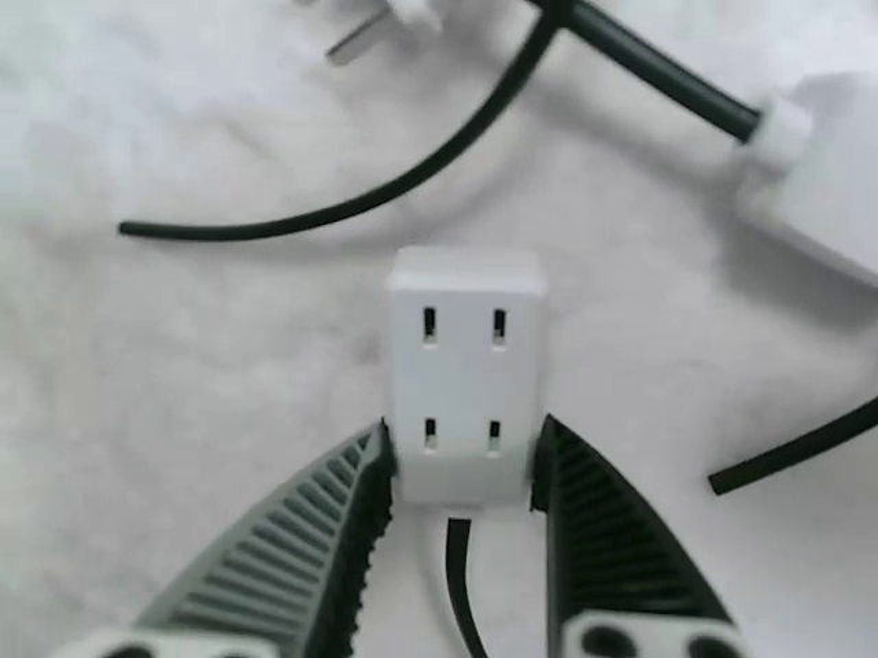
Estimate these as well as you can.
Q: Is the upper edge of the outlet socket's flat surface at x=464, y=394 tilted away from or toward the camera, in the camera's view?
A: Toward.
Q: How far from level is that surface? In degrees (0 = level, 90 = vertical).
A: 3°.
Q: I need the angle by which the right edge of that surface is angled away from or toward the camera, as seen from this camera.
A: 2° toward.
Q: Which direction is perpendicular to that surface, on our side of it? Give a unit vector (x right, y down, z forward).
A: x=-0.06, y=0.38, z=-0.92
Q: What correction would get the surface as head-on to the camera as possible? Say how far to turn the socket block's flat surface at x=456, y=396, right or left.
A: Turn it 2° right.
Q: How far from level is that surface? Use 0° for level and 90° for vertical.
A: 3°.
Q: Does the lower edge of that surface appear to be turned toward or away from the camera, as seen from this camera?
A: Away.
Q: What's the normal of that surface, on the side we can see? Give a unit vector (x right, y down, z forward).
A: x=-0.06, y=0.38, z=-0.92
